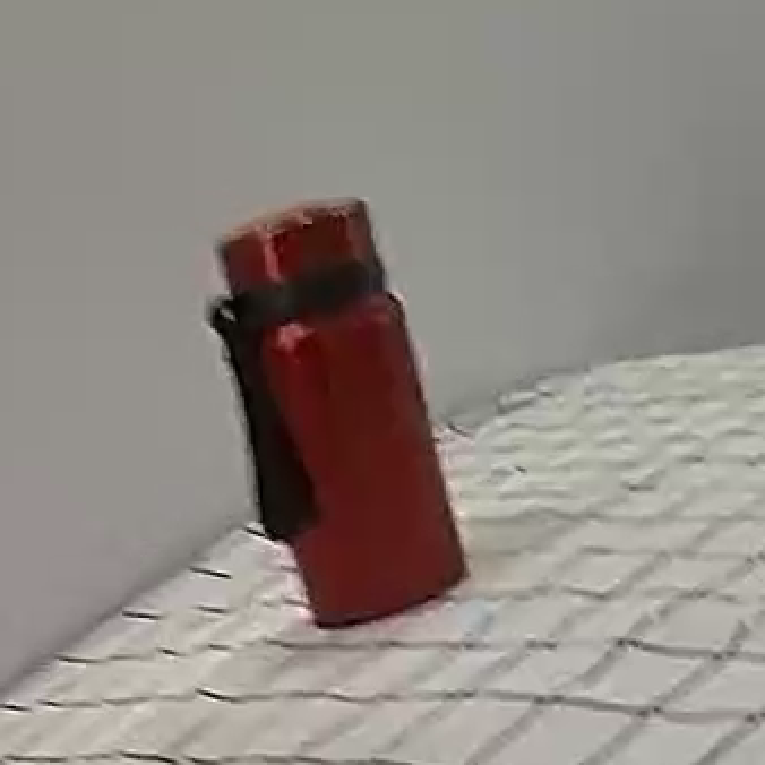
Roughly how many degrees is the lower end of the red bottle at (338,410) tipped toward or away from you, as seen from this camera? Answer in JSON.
{"direction": "away", "degrees": 7}
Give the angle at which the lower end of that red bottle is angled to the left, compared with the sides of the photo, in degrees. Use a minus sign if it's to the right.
-16
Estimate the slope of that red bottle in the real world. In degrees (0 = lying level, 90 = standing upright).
88 degrees.
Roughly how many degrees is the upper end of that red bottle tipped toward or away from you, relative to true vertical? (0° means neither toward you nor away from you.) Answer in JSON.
{"direction": "away", "degrees": 2}
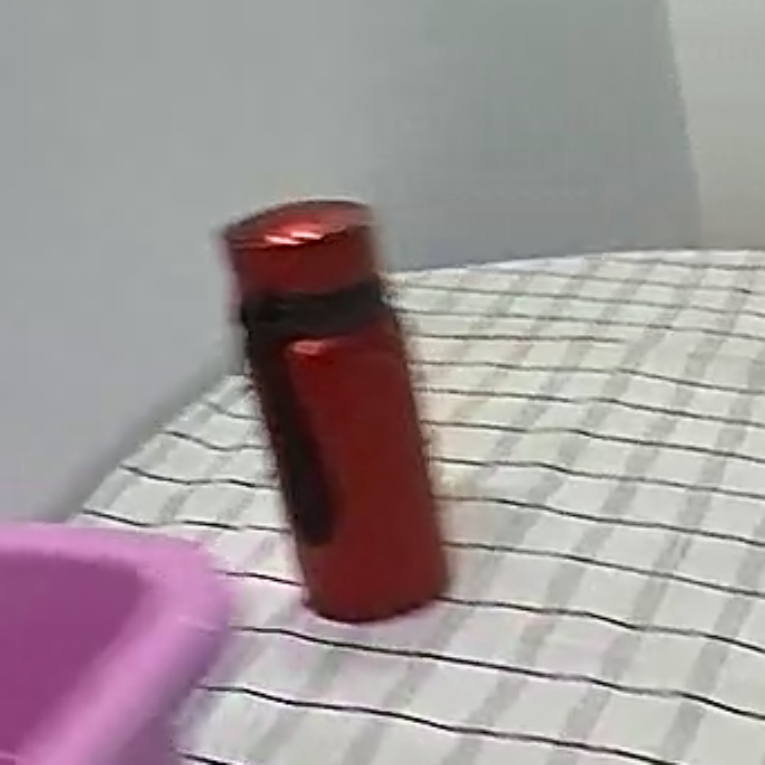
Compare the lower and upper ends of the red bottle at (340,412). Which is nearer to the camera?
The upper end.
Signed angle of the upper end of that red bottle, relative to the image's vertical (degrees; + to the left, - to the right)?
14
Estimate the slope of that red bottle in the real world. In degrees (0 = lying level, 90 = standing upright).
87 degrees.
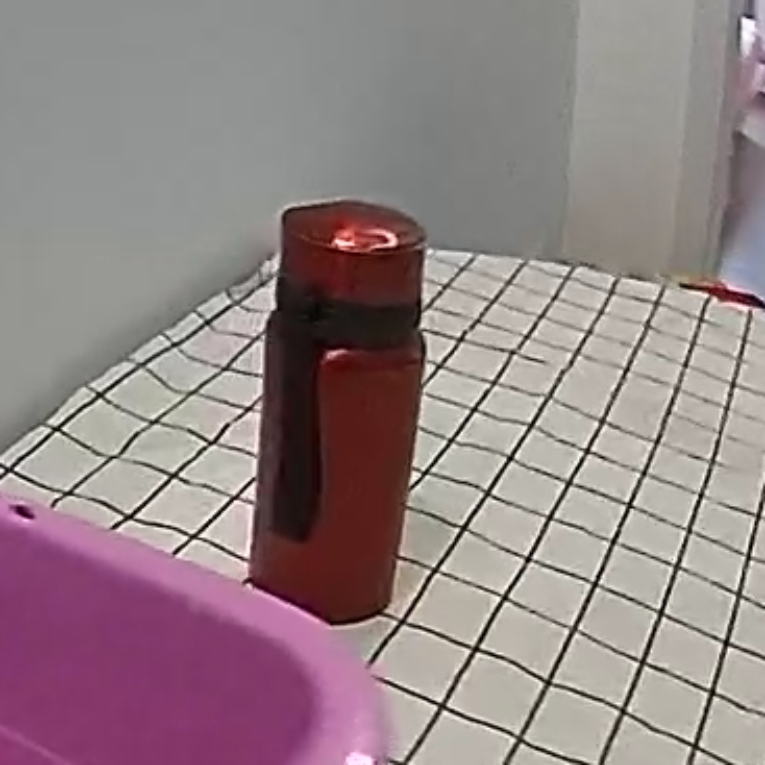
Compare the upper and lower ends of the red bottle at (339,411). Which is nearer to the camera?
The upper end.
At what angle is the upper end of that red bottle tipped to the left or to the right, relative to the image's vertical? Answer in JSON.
{"direction": "right", "degrees": 5}
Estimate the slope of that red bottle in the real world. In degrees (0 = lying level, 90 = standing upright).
87 degrees.
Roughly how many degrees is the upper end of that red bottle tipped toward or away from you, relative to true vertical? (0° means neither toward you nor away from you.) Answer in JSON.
{"direction": "away", "degrees": 3}
